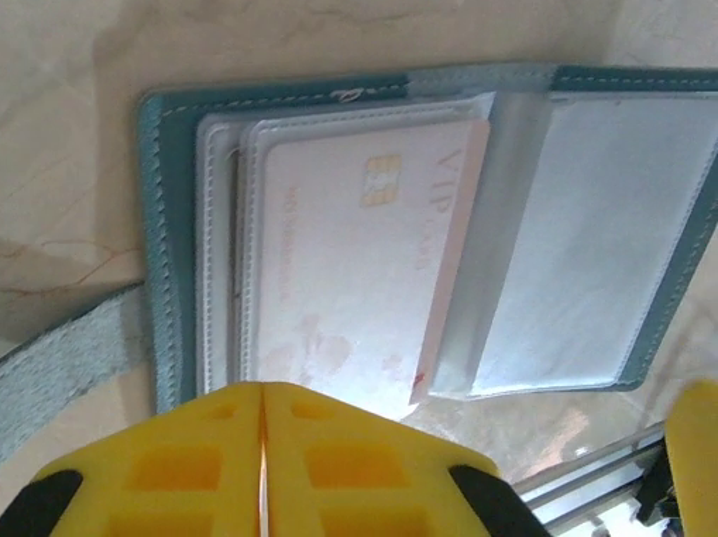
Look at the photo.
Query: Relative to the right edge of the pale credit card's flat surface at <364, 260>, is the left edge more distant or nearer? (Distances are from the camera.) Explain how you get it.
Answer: Normal (right, down, forward): x=0.53, y=0.51, z=-0.67
Result: Nearer.
